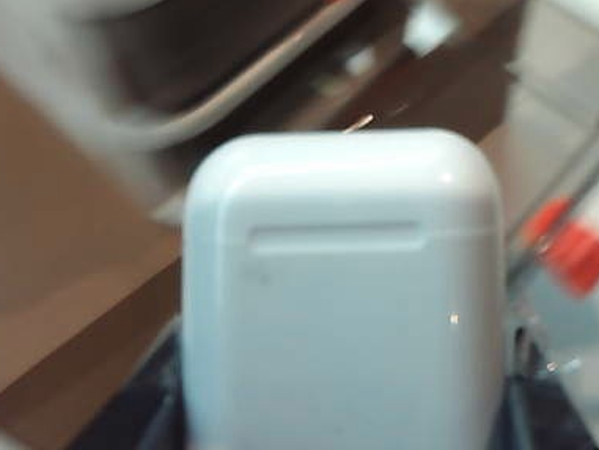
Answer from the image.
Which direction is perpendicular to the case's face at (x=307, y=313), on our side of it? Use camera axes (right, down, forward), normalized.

(-0.17, 0.11, -0.98)

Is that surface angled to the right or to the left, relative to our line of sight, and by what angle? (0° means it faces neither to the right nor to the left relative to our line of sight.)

To the left by 9 deg

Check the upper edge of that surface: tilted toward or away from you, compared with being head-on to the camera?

Toward me

